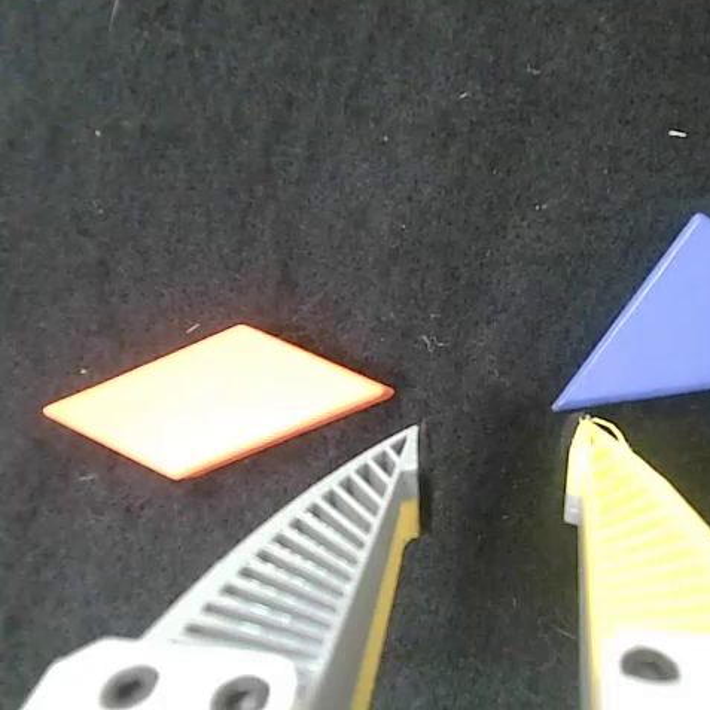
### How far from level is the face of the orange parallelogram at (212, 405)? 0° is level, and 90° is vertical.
7°

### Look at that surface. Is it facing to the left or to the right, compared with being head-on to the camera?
to the left

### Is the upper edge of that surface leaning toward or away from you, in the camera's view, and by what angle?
away from me by 8°

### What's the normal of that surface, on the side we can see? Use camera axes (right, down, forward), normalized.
x=-0.32, y=-0.19, z=-0.93

